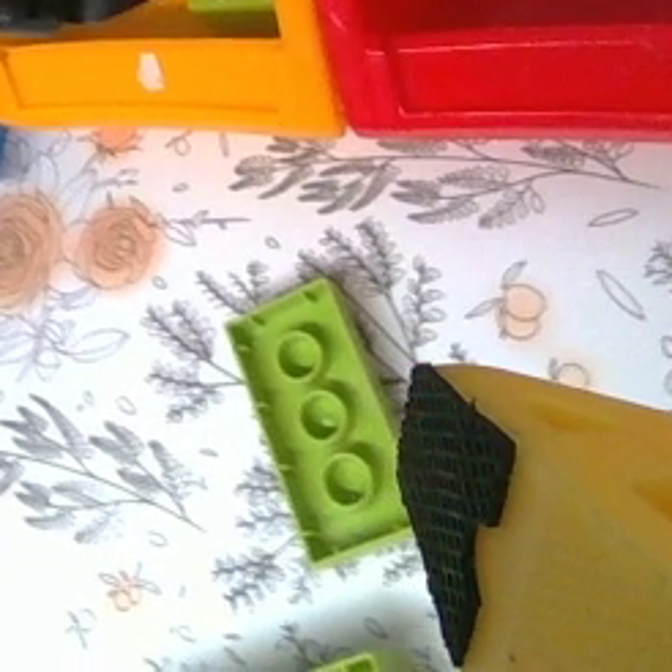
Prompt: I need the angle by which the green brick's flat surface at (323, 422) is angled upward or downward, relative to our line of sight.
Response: upward by 6 deg

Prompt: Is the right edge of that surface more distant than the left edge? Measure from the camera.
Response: no

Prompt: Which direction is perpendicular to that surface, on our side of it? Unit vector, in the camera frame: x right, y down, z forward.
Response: (-0.35, -0.16, -0.92)

